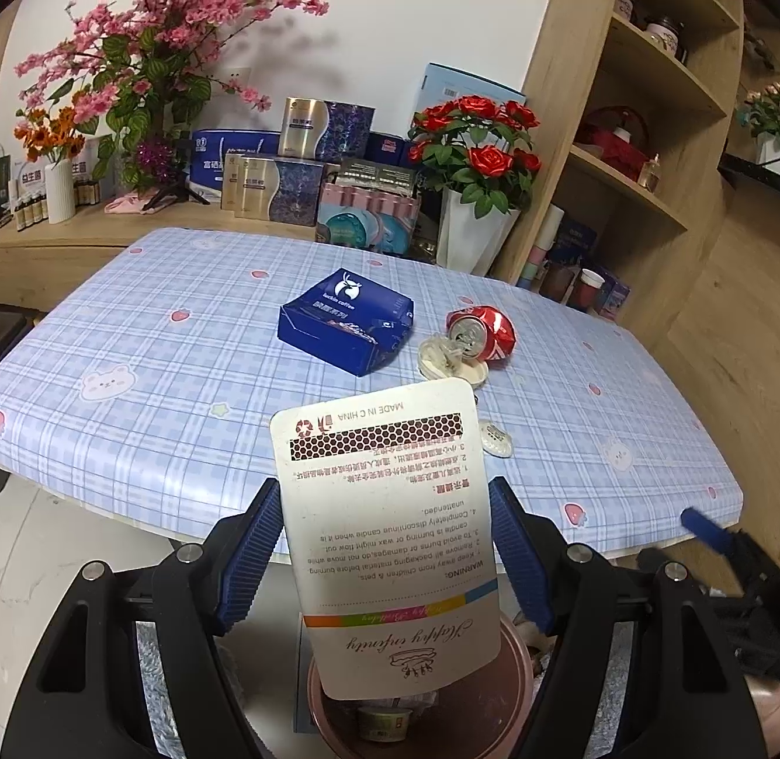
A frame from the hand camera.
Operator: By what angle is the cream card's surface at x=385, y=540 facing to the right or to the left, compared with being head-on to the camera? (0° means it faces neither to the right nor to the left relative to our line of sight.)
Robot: Left by 4°
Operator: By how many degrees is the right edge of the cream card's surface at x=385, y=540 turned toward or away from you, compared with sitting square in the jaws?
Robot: Toward by 5°
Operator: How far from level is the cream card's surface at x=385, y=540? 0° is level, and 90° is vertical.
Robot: 39°
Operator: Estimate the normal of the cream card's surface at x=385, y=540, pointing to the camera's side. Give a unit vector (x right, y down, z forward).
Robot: [-0.05, -0.25, -0.97]
